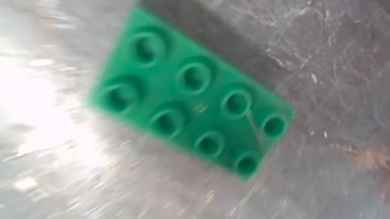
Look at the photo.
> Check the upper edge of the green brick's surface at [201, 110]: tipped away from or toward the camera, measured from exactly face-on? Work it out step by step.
Normal (right, down, forward): x=0.20, y=0.30, z=-0.93
Result: toward
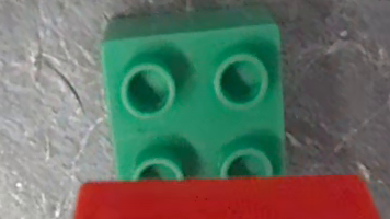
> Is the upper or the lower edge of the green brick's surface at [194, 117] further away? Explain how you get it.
Normal (right, down, forward): x=0.05, y=0.22, z=-0.97
Result: lower
